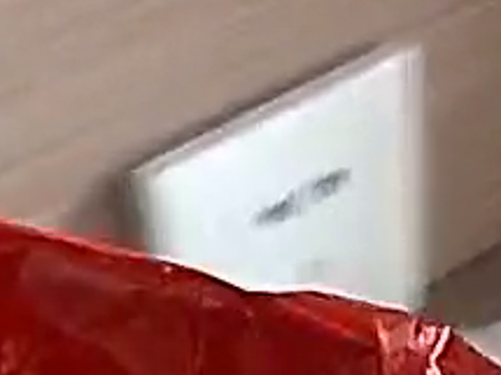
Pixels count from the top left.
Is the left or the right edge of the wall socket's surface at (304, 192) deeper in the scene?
The right edge.
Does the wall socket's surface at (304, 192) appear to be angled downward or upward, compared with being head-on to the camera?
Down.
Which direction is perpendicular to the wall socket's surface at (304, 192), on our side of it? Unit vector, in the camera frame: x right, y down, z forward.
x=0.66, y=0.30, z=-0.69
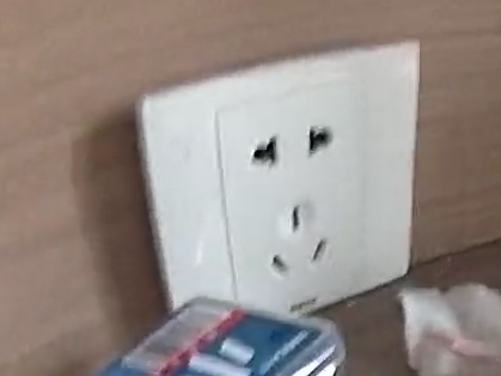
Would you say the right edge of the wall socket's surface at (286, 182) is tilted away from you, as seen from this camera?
Yes.
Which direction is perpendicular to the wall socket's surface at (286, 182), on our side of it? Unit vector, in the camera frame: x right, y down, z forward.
x=0.36, y=0.25, z=-0.90
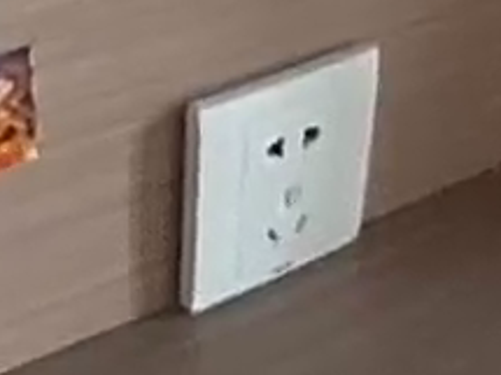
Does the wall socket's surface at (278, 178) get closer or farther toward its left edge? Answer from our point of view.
Closer.
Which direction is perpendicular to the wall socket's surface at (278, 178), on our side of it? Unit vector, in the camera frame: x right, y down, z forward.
x=0.64, y=0.41, z=-0.65
